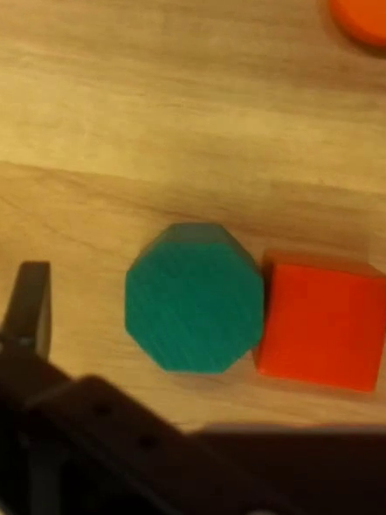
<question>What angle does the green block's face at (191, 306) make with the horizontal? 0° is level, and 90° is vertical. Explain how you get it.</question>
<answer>Normal (right, down, forward): (0.01, 0.21, -0.98)
Up: (-0.01, 0.15, -0.99)
Result: 4°</answer>
